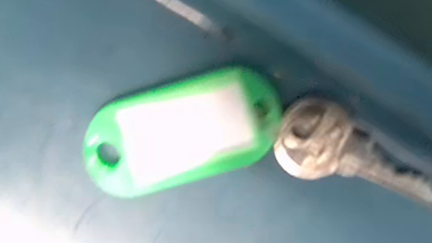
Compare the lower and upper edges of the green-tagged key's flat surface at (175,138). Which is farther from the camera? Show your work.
Normal (right, down, forward): [-0.10, 0.24, -0.97]
Result: Lower
